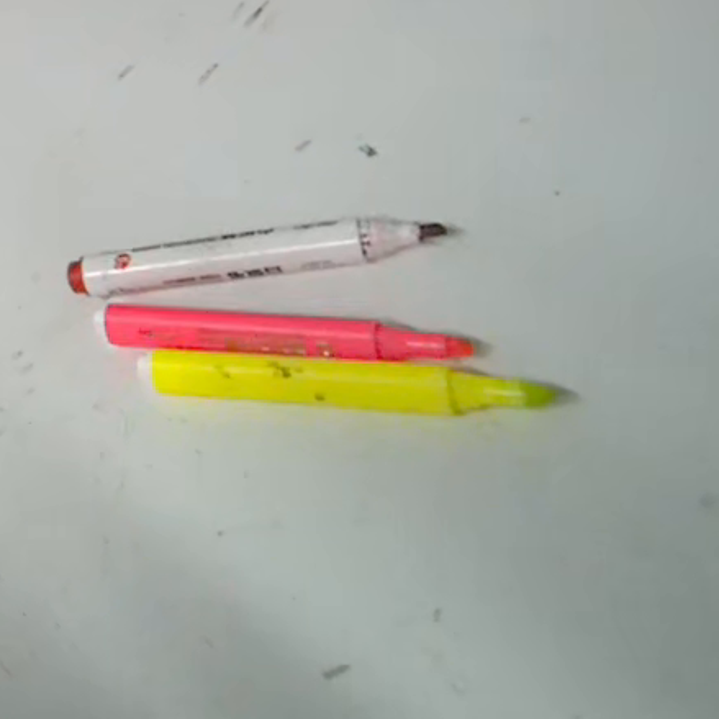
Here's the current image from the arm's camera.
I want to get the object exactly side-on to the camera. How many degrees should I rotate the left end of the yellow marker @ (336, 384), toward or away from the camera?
Turn it 11 deg toward the camera
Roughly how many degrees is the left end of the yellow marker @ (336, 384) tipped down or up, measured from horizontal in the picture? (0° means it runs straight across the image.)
4 deg up
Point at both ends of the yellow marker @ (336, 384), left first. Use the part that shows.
(149, 371) and (556, 398)
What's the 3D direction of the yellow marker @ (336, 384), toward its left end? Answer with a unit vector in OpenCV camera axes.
[-0.98, 0.00, 0.18]
